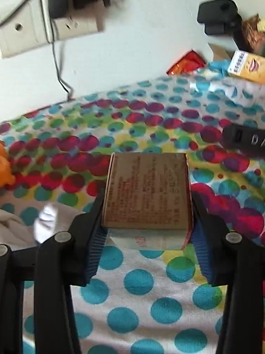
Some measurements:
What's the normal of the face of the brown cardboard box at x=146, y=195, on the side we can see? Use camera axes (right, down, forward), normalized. (-0.09, -0.53, -0.85)
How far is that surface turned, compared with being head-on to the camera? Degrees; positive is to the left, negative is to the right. 2
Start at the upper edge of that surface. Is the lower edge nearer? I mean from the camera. yes
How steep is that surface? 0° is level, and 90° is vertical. 8°
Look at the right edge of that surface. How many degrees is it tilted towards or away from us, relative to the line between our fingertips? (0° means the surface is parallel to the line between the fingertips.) towards by 3°
